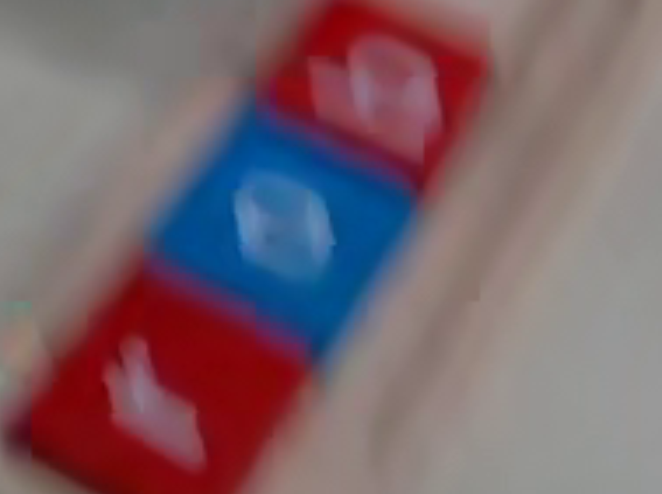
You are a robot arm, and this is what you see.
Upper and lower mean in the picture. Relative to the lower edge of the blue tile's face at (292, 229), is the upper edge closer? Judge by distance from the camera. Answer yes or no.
no
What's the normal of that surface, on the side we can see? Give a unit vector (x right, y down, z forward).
(0.06, -0.58, -0.81)
